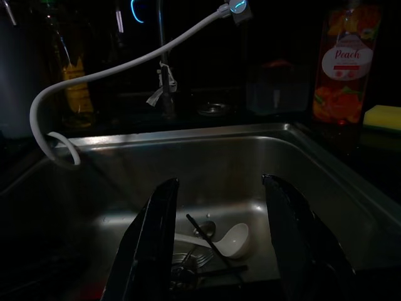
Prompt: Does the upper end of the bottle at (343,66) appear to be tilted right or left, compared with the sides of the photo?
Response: Right

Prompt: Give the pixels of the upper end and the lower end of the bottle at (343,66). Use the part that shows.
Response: (355,0) and (334,123)

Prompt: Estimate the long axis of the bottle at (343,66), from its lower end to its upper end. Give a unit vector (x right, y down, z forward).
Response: (-0.03, -0.92, -0.39)

